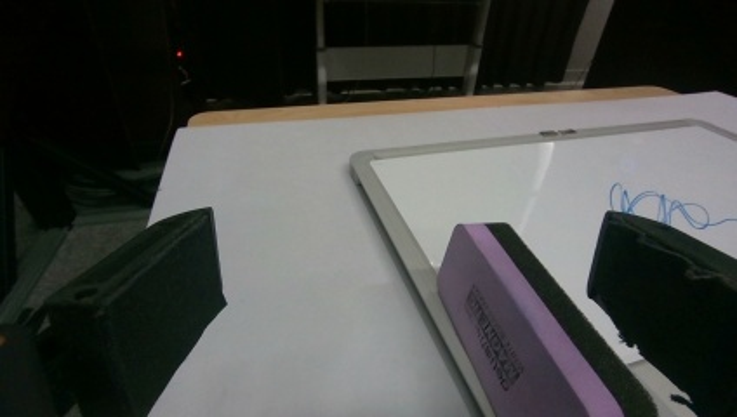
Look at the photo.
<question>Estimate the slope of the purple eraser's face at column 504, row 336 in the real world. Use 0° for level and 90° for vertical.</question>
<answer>82 degrees</answer>
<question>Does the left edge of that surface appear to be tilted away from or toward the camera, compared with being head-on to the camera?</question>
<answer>away</answer>
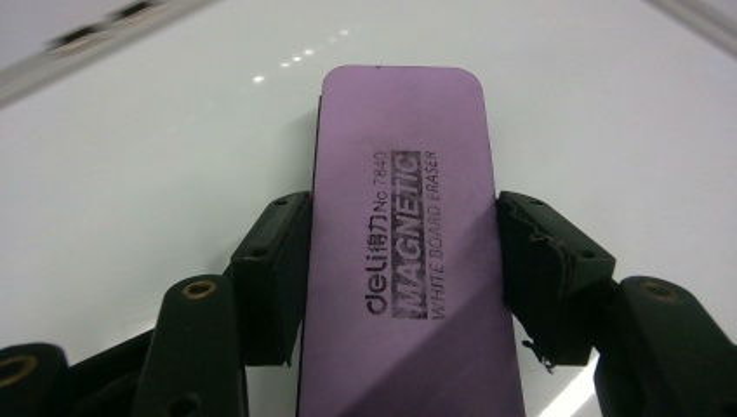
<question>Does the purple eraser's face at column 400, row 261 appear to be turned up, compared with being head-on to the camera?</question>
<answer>yep</answer>
